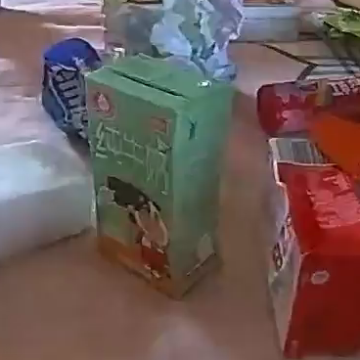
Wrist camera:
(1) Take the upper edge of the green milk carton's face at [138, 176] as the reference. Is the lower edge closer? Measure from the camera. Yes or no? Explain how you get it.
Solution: Normal (right, down, forward): [-0.64, 0.42, -0.64]
Result: No.
